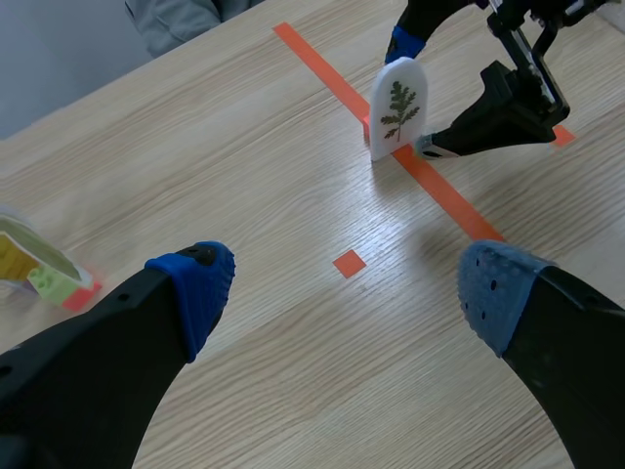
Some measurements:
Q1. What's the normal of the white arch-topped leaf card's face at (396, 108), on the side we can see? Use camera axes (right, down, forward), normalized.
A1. [0.35, 0.79, -0.50]

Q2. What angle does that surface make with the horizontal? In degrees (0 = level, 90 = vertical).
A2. 90 degrees

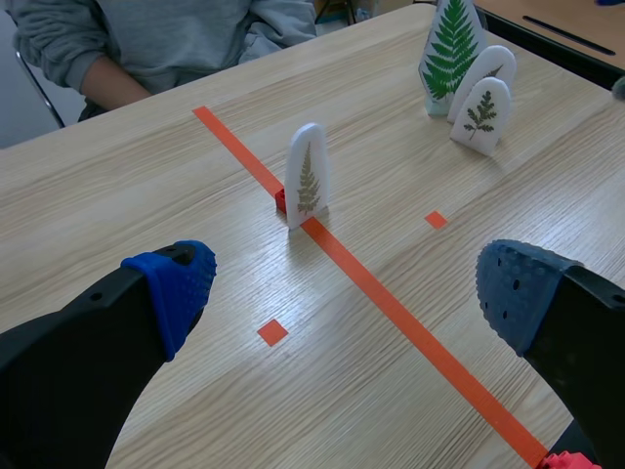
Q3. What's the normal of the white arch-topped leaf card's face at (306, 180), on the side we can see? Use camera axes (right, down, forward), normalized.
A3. [0.70, 0.53, -0.49]

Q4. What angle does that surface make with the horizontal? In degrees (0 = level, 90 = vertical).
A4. 84 degrees

